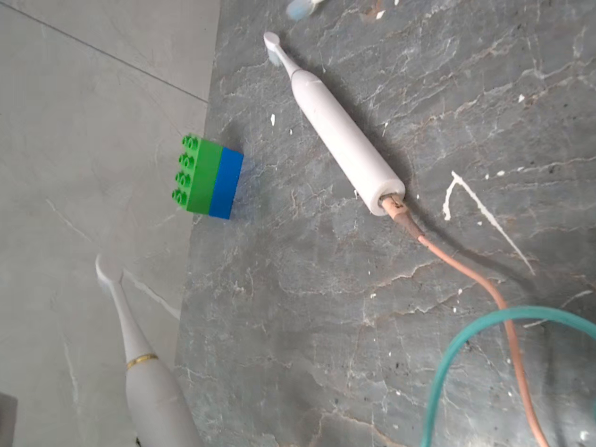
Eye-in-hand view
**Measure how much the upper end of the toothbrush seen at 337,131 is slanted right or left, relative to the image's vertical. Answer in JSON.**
{"direction": "left", "degrees": 37}

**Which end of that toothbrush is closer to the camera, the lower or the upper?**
lower

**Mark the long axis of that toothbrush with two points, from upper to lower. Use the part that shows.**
265,33 and 394,207

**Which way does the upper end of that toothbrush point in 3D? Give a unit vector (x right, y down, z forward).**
(-0.33, -0.63, 0.70)

